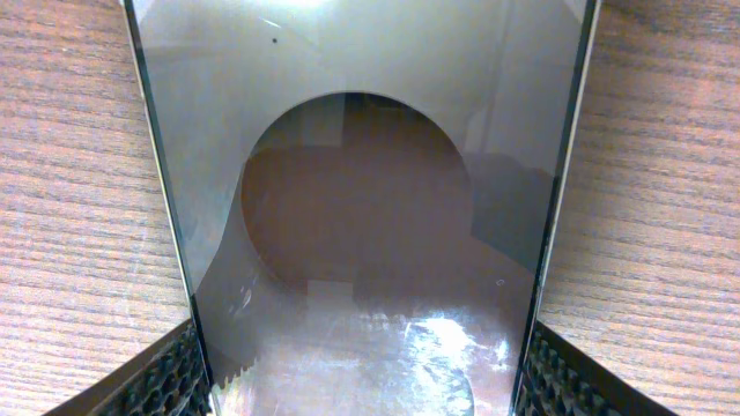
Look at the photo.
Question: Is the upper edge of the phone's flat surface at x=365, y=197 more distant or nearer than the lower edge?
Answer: nearer

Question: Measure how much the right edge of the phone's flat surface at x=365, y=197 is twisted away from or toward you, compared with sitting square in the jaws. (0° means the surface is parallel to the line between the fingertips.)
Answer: toward by 1°

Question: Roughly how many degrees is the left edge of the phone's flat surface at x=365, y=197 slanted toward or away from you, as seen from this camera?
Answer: away by 2°

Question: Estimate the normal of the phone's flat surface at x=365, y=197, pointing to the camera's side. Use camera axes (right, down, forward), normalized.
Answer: [-0.03, 0.37, -0.93]

